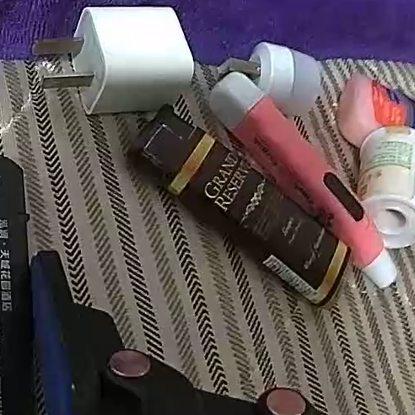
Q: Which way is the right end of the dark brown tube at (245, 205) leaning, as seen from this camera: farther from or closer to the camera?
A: farther
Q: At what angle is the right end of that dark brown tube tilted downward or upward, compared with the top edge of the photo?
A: down by 39 deg
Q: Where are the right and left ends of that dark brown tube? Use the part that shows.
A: (341, 286) and (145, 126)
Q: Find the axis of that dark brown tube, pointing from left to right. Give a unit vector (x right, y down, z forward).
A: [0.78, 0.61, 0.12]
